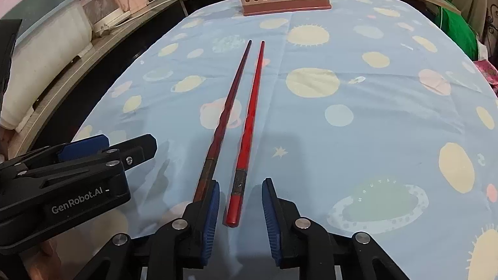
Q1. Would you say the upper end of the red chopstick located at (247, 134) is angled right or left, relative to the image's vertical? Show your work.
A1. Ends: upper (263, 41); lower (231, 226)
Result: Right

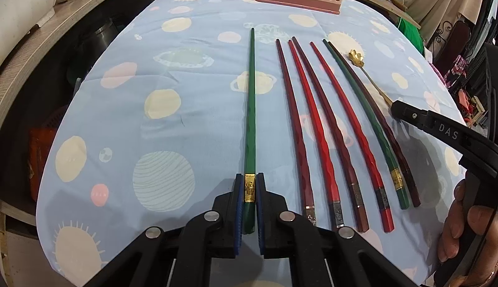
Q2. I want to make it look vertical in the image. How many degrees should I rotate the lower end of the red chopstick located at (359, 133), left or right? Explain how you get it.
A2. Ends: lower (389, 232); upper (310, 42)
Result: Turn it 23° left

